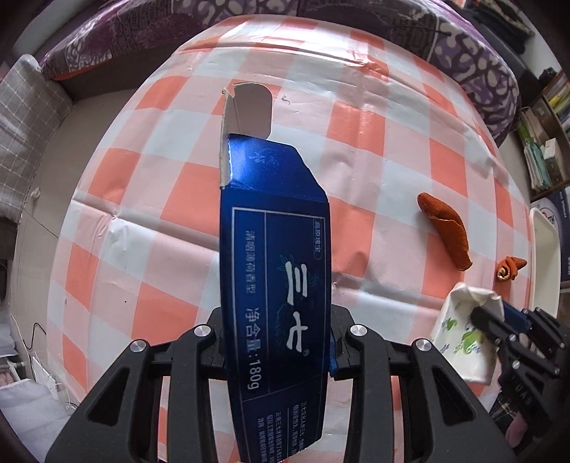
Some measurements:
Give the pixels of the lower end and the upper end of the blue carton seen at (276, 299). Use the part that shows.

(284, 462) and (270, 130)

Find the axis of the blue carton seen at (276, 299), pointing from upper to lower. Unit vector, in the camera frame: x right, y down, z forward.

[0.04, 0.99, -0.10]

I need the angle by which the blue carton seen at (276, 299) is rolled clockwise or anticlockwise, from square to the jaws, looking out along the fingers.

3° anticlockwise.

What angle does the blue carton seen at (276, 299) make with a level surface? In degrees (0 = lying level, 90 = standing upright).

6°.

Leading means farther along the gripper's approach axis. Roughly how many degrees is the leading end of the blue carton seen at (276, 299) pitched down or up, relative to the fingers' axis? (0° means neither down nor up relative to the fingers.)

70° up.

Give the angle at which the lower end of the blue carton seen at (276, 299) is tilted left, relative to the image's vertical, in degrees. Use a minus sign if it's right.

-2

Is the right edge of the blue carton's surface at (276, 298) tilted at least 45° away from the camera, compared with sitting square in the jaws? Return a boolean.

False

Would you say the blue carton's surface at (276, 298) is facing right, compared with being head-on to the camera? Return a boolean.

True

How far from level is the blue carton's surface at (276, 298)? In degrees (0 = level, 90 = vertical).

30°.

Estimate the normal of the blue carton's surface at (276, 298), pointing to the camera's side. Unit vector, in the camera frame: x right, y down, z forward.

[0.52, -0.09, -0.85]

